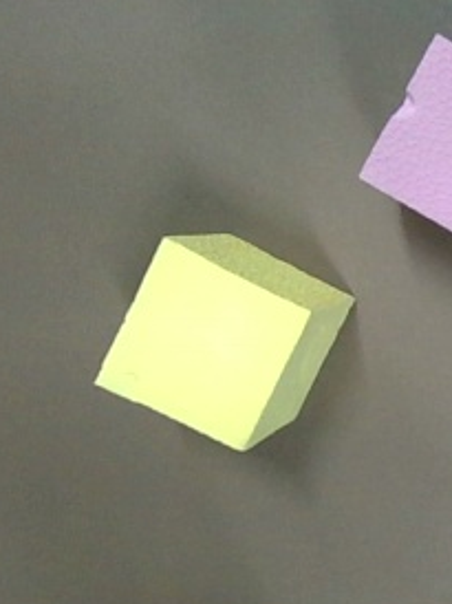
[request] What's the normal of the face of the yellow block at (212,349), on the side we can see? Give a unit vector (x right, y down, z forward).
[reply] (-0.36, 0.08, -0.93)
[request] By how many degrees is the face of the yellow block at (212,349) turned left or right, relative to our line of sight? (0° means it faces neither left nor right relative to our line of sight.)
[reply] 22 degrees left
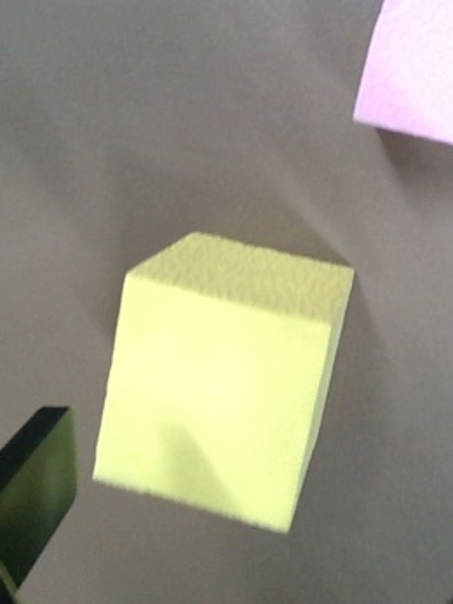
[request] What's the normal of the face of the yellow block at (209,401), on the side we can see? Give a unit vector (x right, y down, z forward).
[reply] (-0.26, 0.26, -0.93)
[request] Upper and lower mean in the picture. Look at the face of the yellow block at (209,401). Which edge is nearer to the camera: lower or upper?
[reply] the upper edge
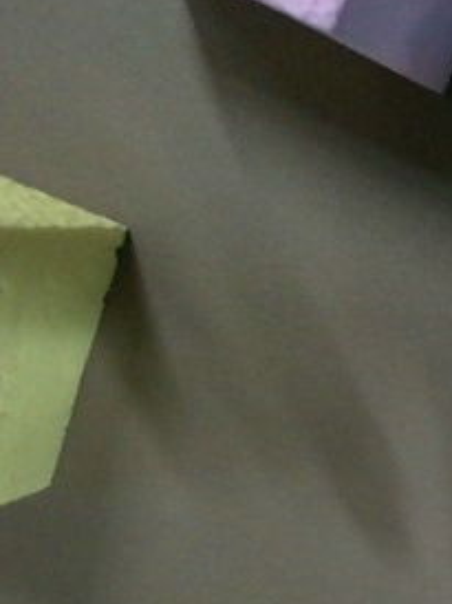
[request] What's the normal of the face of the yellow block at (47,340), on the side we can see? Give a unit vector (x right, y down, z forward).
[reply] (0.84, 0.36, -0.41)
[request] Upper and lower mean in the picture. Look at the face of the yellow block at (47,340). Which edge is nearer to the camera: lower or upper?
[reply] the upper edge
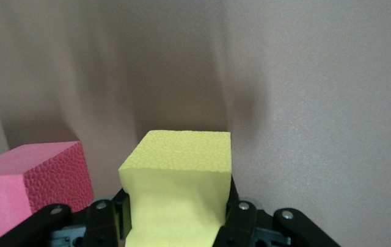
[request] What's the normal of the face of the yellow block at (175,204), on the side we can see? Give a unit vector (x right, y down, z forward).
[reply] (-0.08, 0.32, -0.94)
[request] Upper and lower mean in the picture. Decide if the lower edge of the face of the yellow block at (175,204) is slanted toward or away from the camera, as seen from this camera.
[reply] away from the camera
